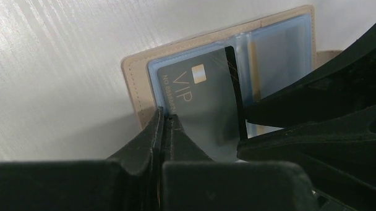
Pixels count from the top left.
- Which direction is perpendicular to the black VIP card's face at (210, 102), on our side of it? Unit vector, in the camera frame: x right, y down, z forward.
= (0.42, 0.23, -0.88)
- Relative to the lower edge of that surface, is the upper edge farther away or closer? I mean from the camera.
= closer
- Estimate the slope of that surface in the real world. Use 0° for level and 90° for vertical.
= 5 degrees
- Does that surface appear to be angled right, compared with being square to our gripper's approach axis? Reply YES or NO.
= YES
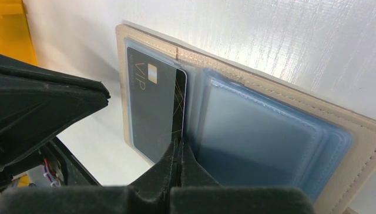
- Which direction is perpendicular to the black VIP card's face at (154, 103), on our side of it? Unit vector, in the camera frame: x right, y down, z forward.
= (-0.71, 0.30, -0.64)
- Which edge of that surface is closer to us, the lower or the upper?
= upper
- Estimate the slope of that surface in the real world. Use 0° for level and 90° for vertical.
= 3 degrees
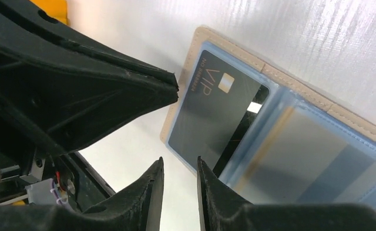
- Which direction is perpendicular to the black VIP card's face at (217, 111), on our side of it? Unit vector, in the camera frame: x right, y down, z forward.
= (-0.68, 0.13, -0.72)
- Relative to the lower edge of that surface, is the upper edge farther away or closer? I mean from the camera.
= closer
